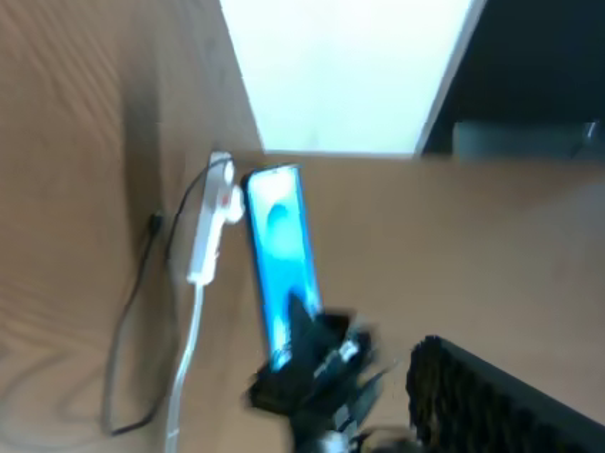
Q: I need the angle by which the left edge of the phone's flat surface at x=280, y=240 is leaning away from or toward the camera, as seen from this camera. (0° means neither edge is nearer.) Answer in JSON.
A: {"direction": "toward", "degrees": 41}
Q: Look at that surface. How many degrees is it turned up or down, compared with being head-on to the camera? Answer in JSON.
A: {"direction": "down", "degrees": 8}
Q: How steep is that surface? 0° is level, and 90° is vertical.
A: 42 degrees
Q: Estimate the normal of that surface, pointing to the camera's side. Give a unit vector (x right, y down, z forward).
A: [0.69, 0.08, -0.72]
